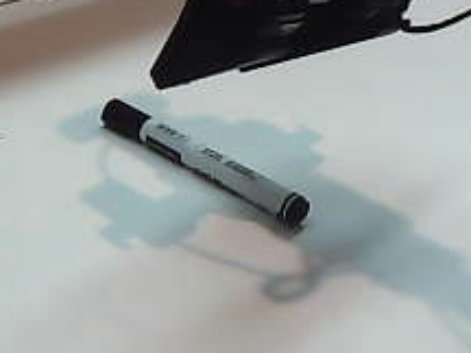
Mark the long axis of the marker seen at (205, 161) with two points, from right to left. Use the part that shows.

(306, 215) and (104, 108)

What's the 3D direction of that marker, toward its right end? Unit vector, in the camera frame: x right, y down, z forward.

x=0.76, y=0.41, z=-0.50

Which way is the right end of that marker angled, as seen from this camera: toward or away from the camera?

toward

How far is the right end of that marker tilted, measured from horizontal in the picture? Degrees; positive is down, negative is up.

28

